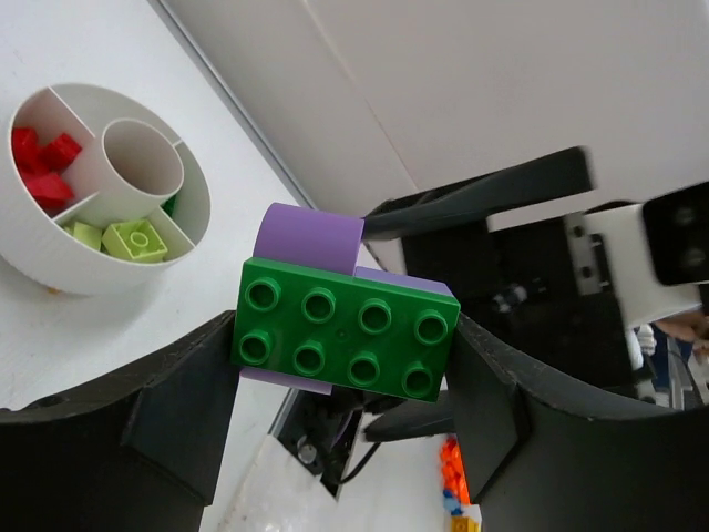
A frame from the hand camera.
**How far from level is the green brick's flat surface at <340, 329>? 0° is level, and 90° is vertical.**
64 degrees

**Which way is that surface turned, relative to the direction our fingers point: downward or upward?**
upward

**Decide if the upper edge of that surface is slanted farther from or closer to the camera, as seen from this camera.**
closer to the camera

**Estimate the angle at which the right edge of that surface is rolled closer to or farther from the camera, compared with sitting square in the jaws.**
0 degrees

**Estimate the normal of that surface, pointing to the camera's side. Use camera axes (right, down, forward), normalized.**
(-0.01, 0.14, -0.99)

